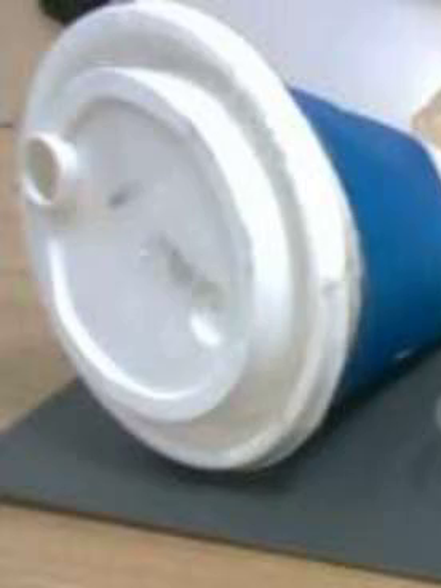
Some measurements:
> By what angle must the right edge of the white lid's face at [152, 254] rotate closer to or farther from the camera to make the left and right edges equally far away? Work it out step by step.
Normal (right, down, forward): x=-0.60, y=0.12, z=-0.79
Result: Turn it 40° farther from the camera
